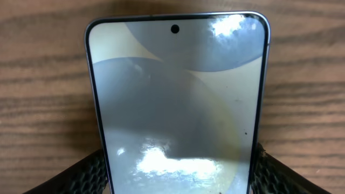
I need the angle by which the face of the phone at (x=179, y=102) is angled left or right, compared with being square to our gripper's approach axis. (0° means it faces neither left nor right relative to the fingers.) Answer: 1 degree left
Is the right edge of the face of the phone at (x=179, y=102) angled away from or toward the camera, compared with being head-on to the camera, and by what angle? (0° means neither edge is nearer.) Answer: 0 degrees
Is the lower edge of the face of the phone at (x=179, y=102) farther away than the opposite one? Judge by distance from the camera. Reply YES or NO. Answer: YES
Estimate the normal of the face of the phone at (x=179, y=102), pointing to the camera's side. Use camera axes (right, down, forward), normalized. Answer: x=-0.03, y=0.29, z=-0.96
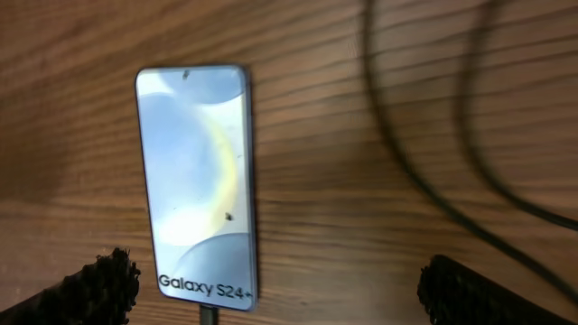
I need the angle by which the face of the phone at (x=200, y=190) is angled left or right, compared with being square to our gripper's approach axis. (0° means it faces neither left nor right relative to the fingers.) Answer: 15 degrees left
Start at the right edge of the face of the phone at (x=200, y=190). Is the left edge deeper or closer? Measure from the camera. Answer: deeper
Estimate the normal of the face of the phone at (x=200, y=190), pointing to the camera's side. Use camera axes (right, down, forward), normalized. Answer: x=-0.25, y=0.20, z=-0.95
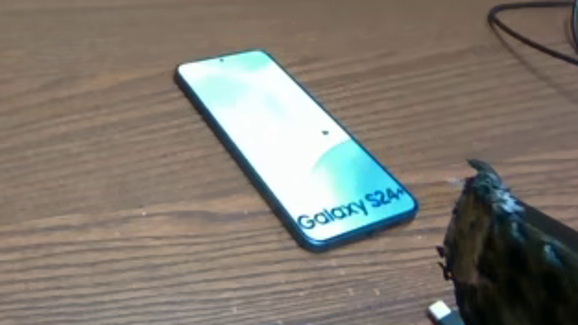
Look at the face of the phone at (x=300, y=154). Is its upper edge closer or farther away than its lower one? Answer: farther away
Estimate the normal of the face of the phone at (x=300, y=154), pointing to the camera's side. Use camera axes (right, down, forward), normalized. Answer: x=0.22, y=-0.71, z=-0.67
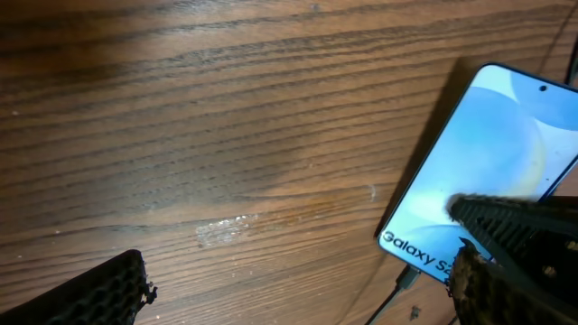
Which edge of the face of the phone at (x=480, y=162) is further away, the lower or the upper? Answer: the lower edge
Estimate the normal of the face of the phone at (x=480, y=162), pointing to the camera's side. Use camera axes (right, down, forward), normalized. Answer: x=-0.30, y=0.36, z=-0.88
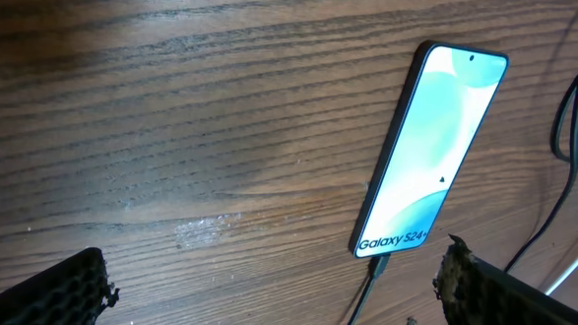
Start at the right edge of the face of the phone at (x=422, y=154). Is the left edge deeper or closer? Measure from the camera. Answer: closer
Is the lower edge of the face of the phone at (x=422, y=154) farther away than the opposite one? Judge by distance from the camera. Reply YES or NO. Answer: YES
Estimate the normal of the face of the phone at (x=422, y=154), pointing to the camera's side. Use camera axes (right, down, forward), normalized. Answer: x=0.41, y=0.47, z=-0.78
